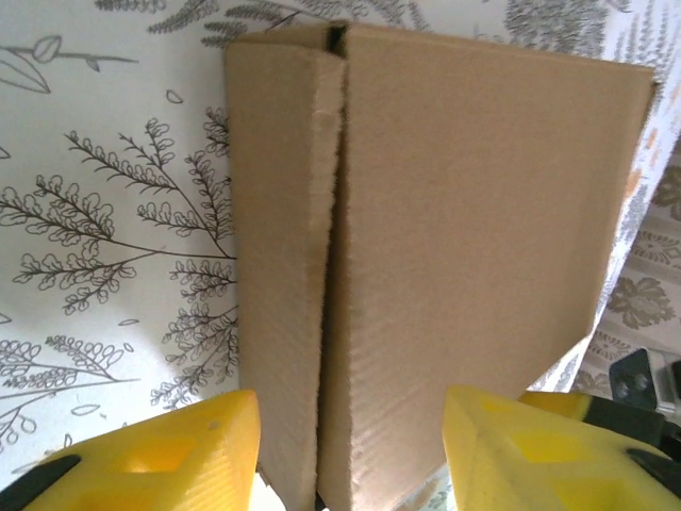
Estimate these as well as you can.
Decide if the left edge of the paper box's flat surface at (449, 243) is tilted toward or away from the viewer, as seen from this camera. toward
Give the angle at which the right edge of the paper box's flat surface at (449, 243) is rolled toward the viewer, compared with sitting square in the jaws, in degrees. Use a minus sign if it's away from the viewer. -42
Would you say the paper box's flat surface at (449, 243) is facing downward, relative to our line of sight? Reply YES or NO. YES
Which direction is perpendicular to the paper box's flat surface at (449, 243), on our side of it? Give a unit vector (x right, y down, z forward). [0.66, 0.26, -0.71]
